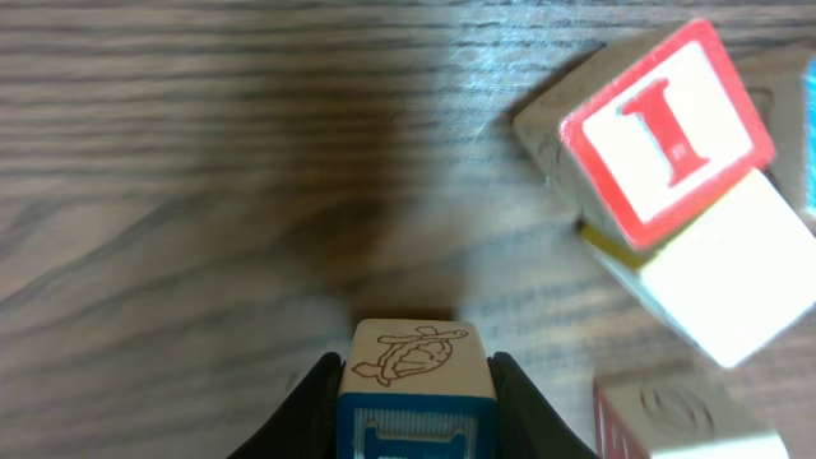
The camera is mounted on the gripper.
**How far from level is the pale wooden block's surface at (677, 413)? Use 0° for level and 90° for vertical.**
86 deg.

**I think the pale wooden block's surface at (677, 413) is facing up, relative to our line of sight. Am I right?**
Yes.

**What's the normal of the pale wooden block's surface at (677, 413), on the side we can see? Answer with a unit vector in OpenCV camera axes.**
[-0.18, -0.96, -0.21]

